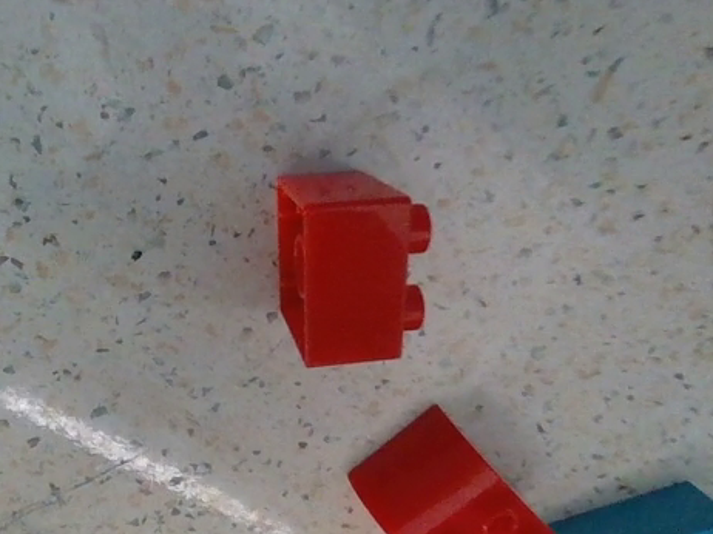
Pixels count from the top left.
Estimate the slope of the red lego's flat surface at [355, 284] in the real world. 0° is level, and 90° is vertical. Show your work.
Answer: Normal (right, down, forward): (0.23, 0.31, -0.92)
Up: (0.27, 0.29, -0.92)
Result: 3 degrees.
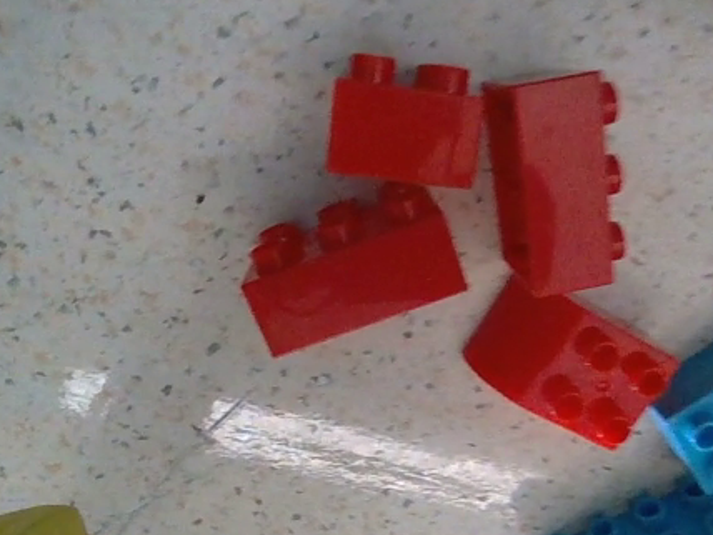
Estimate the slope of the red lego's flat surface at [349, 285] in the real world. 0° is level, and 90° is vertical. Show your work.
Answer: Normal (right, down, forward): (0.01, 0.29, -0.96)
Up: (0.03, 0.29, -0.96)
Result: 1 degree.
